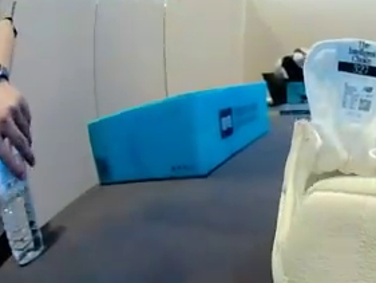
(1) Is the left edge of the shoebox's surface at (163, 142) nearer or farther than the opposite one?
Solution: Farther.
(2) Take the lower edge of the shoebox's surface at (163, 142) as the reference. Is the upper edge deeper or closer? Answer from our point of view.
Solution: Closer.
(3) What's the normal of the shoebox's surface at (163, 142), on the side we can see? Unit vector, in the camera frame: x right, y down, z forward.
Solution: (-0.52, 0.28, -0.81)
